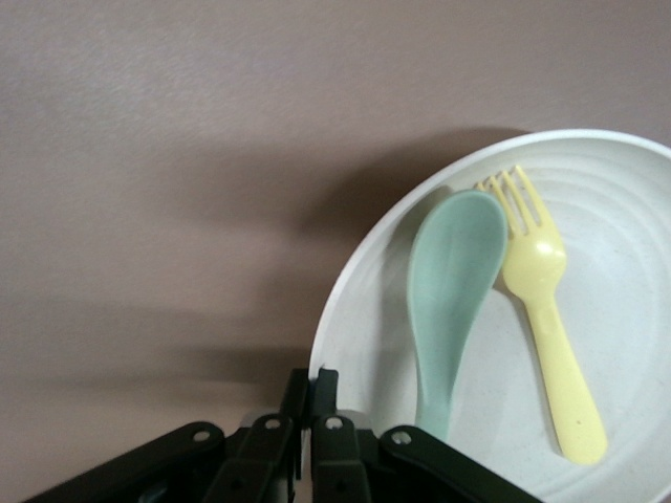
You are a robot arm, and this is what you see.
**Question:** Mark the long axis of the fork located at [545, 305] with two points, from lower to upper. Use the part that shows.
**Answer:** [582, 463] and [511, 167]

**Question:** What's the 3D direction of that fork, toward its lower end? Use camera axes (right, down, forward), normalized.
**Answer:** (0.36, 0.89, 0.29)

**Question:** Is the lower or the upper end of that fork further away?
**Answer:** the lower end

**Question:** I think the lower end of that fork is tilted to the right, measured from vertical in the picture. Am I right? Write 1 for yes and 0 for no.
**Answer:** 1

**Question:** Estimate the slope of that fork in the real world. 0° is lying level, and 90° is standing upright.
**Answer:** 1°

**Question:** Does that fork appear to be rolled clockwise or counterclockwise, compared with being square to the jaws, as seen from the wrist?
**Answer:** counterclockwise

